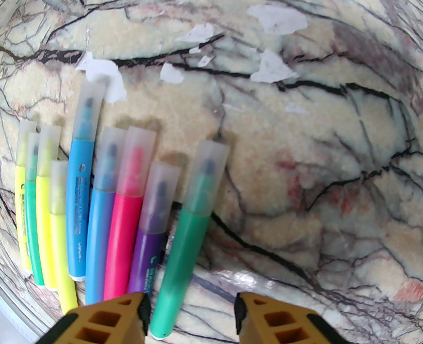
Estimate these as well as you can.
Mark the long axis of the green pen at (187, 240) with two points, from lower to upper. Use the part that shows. (158, 339) and (216, 137)
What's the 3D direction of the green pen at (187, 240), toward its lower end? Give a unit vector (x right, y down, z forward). [-0.26, 0.96, 0.01]
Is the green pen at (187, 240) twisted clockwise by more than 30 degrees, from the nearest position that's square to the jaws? No
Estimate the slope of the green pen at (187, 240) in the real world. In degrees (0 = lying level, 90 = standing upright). 5 degrees
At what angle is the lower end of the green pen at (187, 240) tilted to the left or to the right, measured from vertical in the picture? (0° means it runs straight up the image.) 16 degrees left
